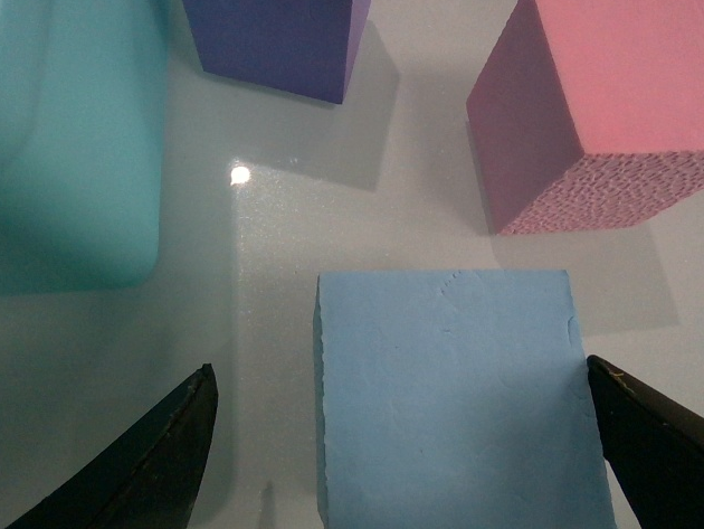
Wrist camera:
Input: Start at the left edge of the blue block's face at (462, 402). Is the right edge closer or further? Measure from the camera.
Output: Further
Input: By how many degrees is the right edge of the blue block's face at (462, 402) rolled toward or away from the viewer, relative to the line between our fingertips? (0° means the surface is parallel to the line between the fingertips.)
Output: 4° away from the viewer
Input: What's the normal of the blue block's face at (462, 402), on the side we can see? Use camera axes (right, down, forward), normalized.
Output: (0.10, -0.35, -0.93)
